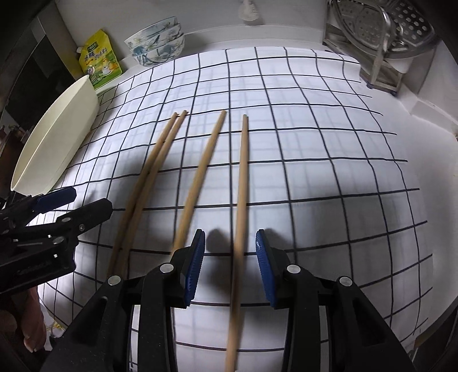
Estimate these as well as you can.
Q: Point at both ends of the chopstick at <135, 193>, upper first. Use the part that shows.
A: <177, 113> and <108, 278>
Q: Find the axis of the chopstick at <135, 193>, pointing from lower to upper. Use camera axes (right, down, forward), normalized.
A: (0.26, -0.89, 0.39)
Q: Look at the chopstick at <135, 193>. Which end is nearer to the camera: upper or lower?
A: lower
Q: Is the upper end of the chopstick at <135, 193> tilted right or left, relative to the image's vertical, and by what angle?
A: right by 22°
